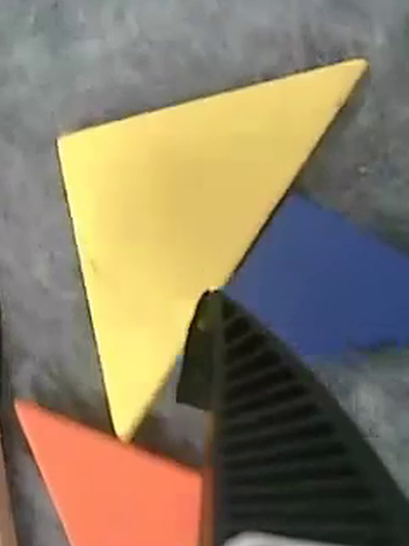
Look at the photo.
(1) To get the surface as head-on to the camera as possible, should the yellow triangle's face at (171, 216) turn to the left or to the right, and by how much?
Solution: turn it right by 8°
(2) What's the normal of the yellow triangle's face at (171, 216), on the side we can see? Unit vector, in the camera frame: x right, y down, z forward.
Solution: (-0.10, -0.03, -0.99)
